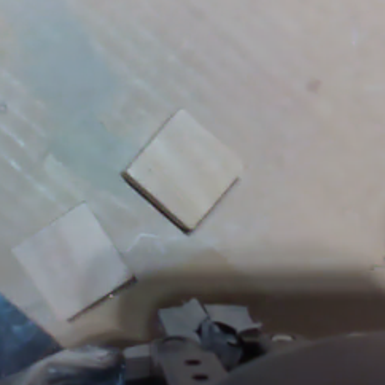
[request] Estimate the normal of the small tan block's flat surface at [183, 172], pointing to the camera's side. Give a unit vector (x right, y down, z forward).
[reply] (0.16, -0.01, -0.99)
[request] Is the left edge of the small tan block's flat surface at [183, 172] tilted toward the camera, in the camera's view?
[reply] Yep.
